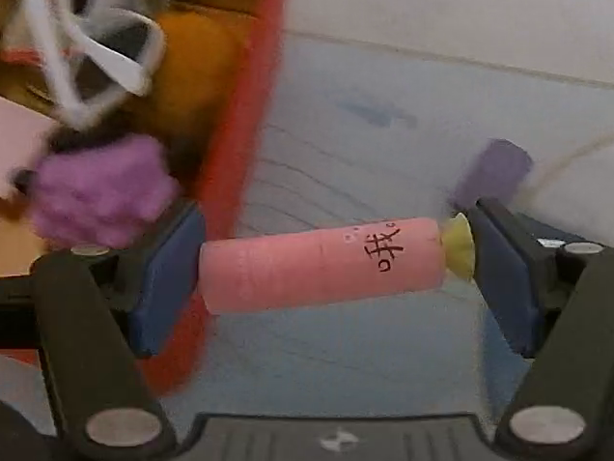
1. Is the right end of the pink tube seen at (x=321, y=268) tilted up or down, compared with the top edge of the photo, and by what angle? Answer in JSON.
{"direction": "up", "degrees": 5}
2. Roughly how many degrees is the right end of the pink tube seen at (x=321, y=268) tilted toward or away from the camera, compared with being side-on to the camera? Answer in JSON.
{"direction": "away", "degrees": 3}
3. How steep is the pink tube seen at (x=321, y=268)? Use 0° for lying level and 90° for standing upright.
5 degrees
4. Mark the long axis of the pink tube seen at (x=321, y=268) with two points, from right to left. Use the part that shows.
(x=444, y=254) and (x=198, y=277)
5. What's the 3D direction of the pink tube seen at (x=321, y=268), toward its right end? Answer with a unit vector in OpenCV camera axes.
[1.00, -0.09, 0.04]
